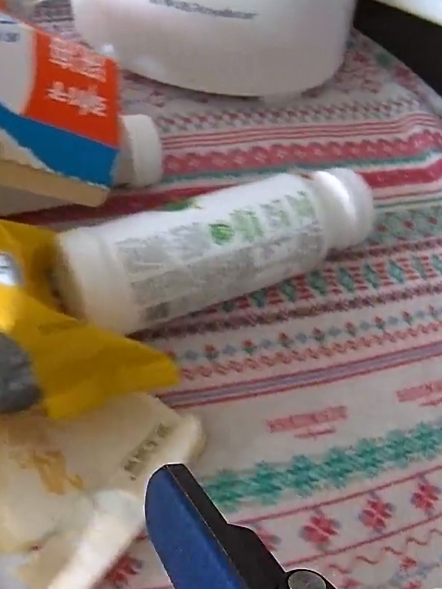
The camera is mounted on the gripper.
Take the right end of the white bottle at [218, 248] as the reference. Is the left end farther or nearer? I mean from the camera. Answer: Nearer.
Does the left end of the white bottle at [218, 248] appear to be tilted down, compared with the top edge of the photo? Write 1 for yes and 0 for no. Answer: 1
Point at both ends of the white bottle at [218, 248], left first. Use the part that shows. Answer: [61, 300] and [372, 195]
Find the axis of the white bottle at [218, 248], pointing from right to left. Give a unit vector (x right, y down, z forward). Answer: [-0.85, 0.30, -0.44]
